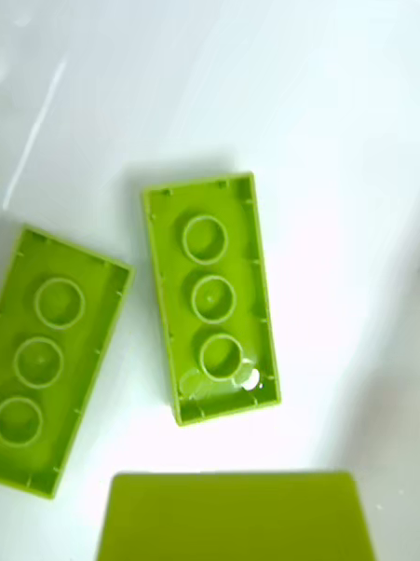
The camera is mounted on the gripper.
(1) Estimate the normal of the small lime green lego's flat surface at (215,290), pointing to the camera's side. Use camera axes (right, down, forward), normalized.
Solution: [0.14, 0.09, -0.99]
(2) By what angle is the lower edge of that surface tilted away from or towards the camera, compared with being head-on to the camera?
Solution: Away by 6°
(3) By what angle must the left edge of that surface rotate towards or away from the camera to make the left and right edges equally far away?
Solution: Turn it away from the camera by 8°
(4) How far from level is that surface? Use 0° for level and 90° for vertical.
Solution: 5°
